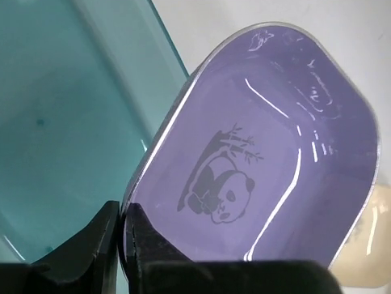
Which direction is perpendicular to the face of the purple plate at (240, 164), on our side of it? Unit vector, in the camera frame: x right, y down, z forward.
x=0.46, y=0.09, z=-0.88
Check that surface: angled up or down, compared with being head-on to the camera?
Down
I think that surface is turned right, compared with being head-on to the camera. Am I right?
Yes
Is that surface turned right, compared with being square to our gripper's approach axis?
Yes
